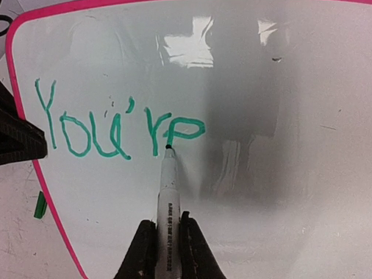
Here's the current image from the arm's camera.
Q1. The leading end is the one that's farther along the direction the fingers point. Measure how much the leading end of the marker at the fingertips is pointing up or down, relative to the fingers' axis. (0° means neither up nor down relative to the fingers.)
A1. 5 deg down

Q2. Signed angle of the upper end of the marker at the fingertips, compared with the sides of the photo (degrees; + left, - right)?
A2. 0

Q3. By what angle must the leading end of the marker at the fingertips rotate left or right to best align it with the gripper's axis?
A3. turn it 1 deg left

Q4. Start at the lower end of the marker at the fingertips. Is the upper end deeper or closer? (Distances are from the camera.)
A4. deeper

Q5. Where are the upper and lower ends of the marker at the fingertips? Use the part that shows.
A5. [169, 144] and [168, 278]

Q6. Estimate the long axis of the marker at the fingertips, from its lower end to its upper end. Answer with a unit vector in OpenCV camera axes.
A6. (-0.06, -0.50, 0.86)

